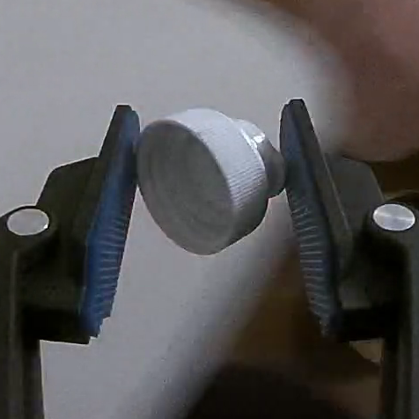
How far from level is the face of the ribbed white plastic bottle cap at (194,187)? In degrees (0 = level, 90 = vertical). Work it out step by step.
Normal (right, down, forward): (-0.59, 0.36, -0.72)
Up: (0.14, -0.41, -0.90)
Result: 65 degrees
